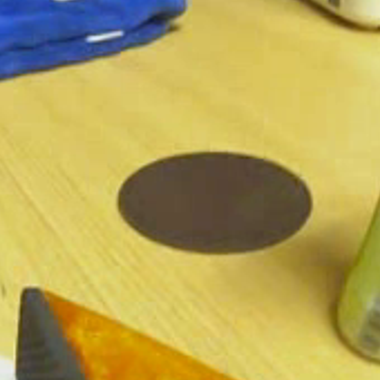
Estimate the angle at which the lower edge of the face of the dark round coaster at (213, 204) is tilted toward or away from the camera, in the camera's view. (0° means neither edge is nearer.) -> Toward by 54°.
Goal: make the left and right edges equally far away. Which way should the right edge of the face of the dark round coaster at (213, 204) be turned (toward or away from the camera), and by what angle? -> Turn it toward the camera by 6°.
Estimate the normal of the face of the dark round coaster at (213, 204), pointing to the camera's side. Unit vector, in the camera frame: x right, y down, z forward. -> (0.05, -0.82, -0.57)
